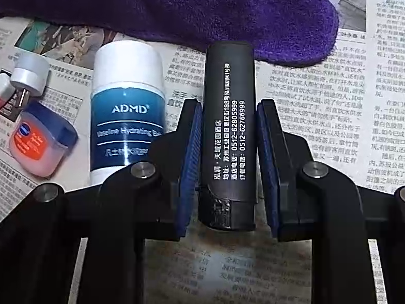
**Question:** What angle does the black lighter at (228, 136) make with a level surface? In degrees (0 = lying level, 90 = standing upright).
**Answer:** 8°

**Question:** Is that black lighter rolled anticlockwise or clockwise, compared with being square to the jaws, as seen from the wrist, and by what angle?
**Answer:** Clockwise by 2°

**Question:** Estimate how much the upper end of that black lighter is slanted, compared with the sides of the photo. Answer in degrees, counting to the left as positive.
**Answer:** -2

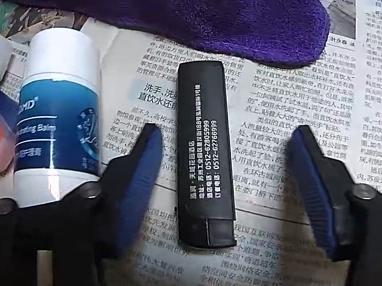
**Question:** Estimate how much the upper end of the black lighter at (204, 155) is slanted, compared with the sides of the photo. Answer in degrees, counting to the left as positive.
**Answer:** 2

